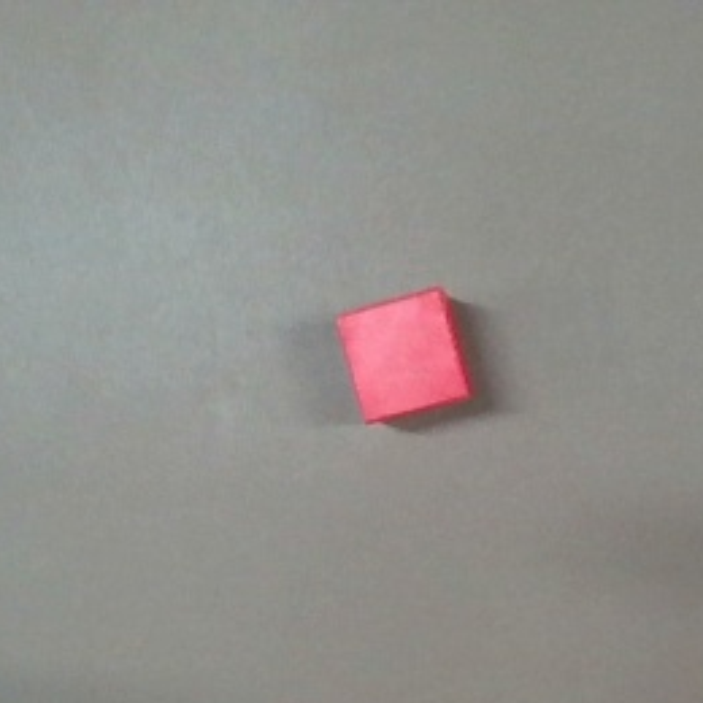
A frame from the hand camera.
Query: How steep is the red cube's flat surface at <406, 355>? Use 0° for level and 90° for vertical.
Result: 0°
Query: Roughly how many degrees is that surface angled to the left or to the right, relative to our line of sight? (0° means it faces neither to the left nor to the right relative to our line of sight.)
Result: left by 7°
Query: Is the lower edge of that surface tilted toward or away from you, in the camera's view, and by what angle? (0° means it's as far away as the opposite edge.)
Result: toward by 3°
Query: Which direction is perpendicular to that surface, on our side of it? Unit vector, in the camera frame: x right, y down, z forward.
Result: x=-0.18, y=-0.06, z=-0.98
